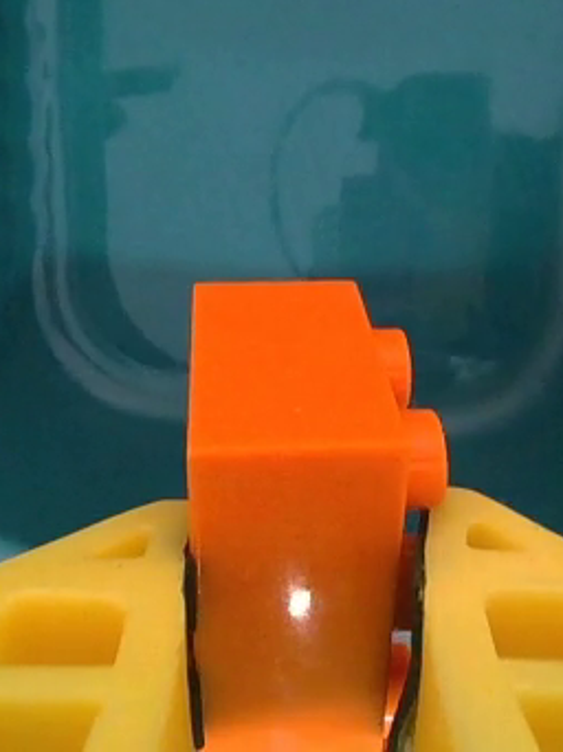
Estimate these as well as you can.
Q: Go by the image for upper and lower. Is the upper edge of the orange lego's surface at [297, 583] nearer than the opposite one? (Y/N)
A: Y
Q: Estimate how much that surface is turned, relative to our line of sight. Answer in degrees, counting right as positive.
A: 6
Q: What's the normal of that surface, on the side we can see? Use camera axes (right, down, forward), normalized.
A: x=0.05, y=0.50, z=-0.86
